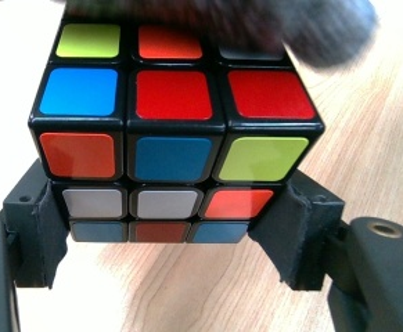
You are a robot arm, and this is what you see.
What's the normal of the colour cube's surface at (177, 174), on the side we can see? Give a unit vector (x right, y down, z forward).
x=0.14, y=0.77, z=-0.62
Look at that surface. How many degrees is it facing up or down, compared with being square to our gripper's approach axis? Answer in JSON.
{"direction": "down", "degrees": 32}
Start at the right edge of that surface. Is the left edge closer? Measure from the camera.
Yes
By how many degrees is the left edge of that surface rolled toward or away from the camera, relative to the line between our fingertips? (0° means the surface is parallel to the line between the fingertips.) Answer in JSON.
{"direction": "away", "degrees": 1}
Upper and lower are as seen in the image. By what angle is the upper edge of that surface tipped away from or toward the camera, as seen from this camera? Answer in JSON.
{"direction": "toward", "degrees": 53}
